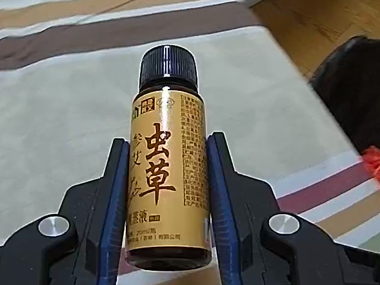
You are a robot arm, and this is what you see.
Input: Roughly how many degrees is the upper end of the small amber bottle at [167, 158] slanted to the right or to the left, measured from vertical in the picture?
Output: 1° left
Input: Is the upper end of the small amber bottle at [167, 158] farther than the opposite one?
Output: yes
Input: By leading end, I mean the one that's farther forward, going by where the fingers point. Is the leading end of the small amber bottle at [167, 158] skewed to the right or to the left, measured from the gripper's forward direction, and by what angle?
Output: 0°
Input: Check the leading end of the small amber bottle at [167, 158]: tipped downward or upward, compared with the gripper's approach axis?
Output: up
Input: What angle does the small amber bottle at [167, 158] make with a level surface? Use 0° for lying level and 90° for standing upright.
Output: 7°
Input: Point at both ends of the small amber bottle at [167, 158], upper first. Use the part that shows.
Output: [165, 45] and [168, 270]
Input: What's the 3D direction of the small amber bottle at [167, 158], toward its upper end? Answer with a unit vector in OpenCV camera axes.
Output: [-0.04, -0.89, 0.45]
